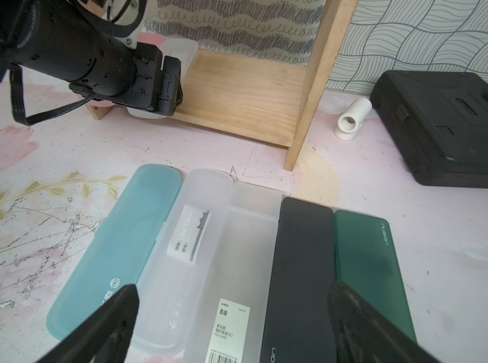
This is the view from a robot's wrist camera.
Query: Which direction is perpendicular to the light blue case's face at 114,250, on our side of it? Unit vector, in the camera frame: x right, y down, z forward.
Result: (0.05, -0.59, -0.81)
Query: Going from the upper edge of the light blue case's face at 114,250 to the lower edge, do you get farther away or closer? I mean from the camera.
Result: Closer.
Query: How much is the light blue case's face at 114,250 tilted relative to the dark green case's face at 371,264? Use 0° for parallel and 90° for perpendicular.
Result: 2°.
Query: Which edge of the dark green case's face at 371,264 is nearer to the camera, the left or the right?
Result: Left.
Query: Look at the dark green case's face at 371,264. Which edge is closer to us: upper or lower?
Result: Lower.
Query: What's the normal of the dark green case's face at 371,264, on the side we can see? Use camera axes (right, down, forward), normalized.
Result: (0.08, -0.57, -0.82)
